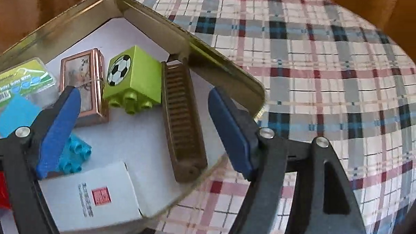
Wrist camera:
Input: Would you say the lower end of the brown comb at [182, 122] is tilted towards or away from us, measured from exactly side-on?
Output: towards
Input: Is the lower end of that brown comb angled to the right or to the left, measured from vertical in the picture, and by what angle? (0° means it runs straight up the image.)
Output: right by 8 deg
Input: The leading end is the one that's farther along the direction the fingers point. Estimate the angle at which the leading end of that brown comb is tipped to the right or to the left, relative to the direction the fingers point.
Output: left by 2 deg
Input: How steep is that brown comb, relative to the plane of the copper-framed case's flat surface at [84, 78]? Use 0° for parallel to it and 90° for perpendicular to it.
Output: 5 deg
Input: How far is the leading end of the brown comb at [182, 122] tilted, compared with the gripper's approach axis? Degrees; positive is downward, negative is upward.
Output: -27
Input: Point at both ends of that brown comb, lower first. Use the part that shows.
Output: [190, 183] and [173, 60]
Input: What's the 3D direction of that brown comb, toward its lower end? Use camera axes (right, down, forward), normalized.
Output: [0.20, 0.90, -0.39]
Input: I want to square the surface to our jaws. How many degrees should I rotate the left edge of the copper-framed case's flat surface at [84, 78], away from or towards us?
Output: turn it towards us by 15 deg
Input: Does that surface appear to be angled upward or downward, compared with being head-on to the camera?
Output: up
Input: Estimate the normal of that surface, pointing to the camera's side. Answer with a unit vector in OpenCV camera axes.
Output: [0.01, -0.33, -0.94]
